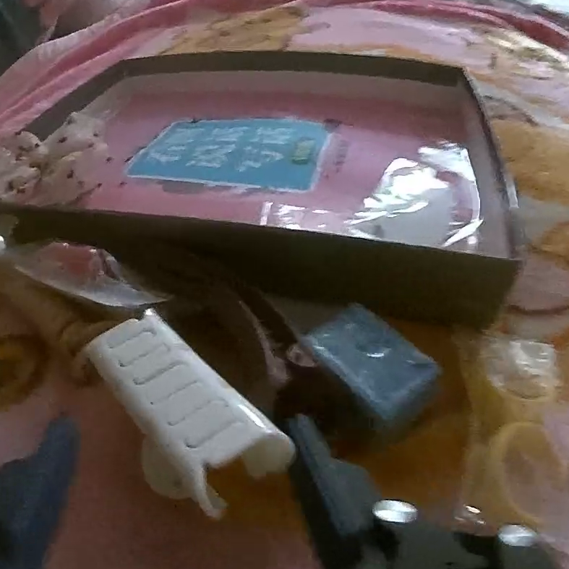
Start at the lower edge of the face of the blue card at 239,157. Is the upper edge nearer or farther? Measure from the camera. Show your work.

Normal (right, down, forward): x=-0.04, y=-0.67, z=-0.74
Result: farther

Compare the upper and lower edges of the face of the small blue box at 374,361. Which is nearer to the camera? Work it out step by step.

Normal (right, down, forward): x=0.00, y=-0.71, z=-0.70
Result: lower

